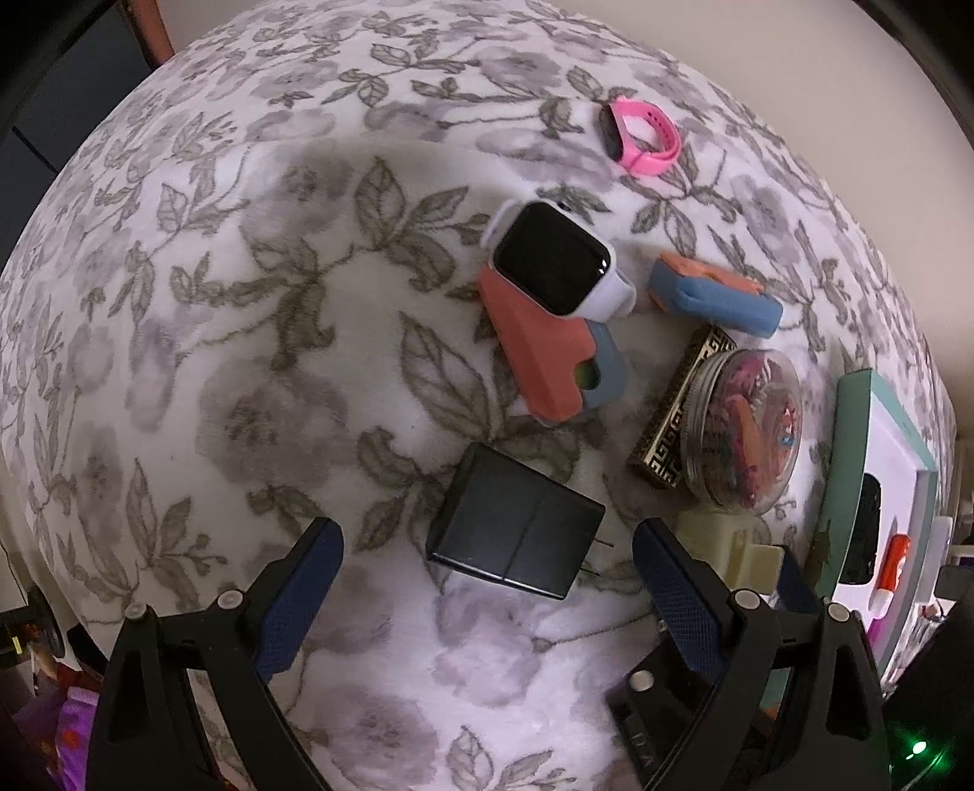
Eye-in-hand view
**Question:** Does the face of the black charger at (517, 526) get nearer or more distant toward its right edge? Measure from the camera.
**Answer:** more distant

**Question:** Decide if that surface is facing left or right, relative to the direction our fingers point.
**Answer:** right

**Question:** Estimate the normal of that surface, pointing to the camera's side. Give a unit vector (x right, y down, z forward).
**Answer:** x=0.21, y=-0.14, z=-0.97

